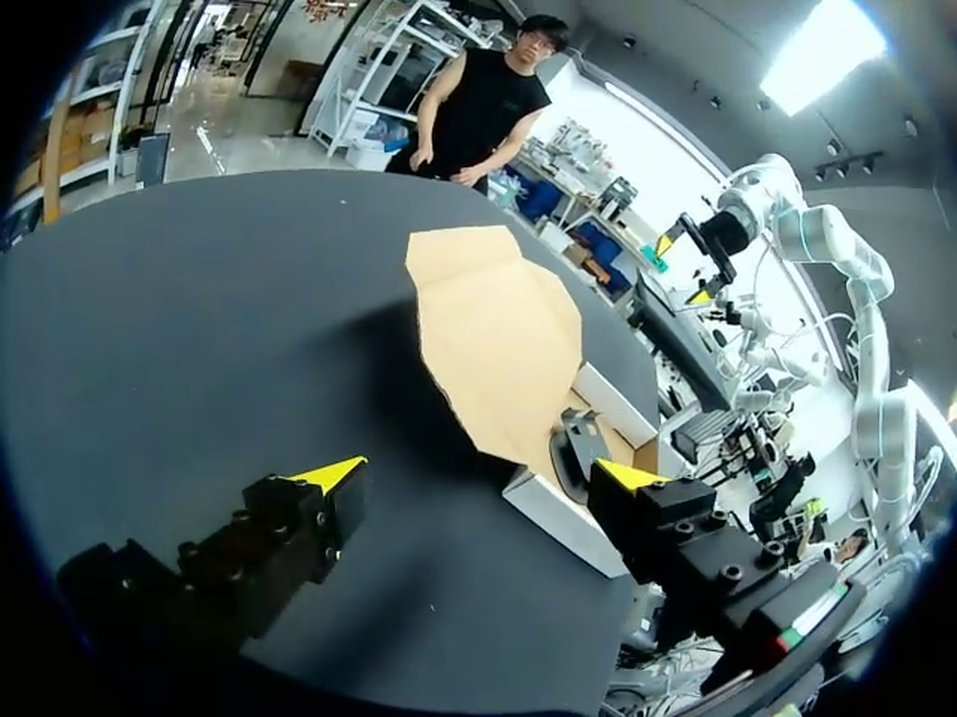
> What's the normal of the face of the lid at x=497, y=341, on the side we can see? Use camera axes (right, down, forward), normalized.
[0.72, -0.36, -0.60]
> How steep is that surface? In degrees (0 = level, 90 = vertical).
18 degrees
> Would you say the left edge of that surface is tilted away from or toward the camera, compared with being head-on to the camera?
toward
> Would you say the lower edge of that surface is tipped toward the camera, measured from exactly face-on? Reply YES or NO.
YES
